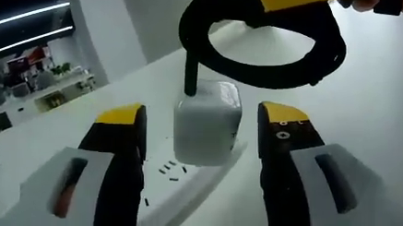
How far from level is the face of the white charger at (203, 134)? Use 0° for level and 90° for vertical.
87°
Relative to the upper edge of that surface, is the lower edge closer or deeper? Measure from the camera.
deeper
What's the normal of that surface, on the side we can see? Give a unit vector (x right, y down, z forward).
[-0.06, 0.54, -0.84]
